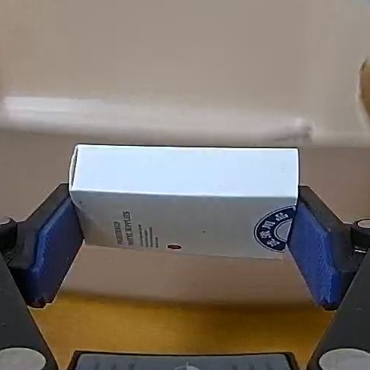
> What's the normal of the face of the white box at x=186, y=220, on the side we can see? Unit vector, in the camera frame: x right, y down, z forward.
(-0.05, 0.66, -0.75)
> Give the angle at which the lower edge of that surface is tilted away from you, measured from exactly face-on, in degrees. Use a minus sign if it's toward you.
45
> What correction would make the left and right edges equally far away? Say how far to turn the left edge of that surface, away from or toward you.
Turn it toward me by 4°
